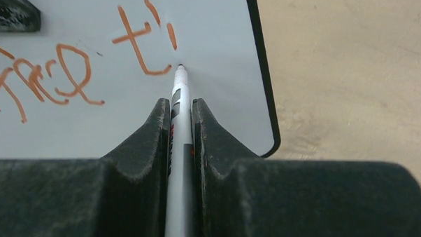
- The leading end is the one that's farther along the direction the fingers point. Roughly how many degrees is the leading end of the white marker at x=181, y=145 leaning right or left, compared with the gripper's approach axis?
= 0°
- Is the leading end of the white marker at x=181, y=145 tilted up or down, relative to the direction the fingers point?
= Down
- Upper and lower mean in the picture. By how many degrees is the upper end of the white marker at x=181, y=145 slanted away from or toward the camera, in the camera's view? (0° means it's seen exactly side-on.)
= 61° away from the camera
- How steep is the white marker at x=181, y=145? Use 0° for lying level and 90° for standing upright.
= 32°
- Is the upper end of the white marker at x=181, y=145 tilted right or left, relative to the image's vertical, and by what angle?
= 0°
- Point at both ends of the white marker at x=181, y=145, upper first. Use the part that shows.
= x=181, y=64 and x=180, y=236
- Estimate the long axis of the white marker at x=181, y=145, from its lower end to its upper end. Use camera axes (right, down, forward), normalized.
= [-0.08, -0.50, 0.86]
